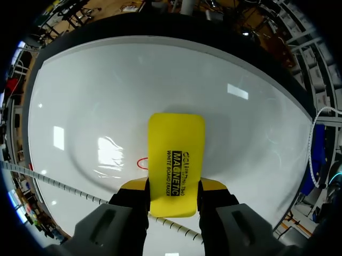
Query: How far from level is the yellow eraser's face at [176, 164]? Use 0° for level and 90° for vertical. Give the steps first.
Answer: Normal (right, down, forward): (0.00, -0.07, -1.00)
Up: (0.04, 0.05, -1.00)
Result: 7 degrees
